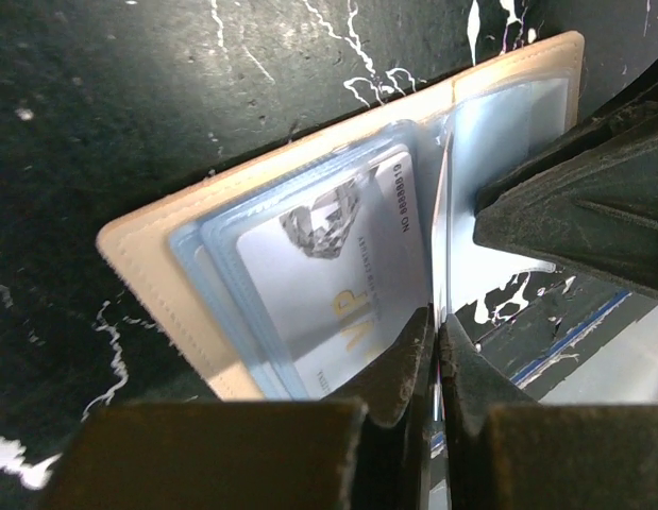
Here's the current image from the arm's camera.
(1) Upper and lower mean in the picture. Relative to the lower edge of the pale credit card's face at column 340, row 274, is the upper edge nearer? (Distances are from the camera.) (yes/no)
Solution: Yes
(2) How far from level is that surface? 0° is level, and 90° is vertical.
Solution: 1 degree
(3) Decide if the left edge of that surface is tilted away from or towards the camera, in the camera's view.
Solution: Towards
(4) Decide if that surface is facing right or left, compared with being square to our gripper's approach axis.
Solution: Right
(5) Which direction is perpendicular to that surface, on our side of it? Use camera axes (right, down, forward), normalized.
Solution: (0.46, 0.48, -0.75)
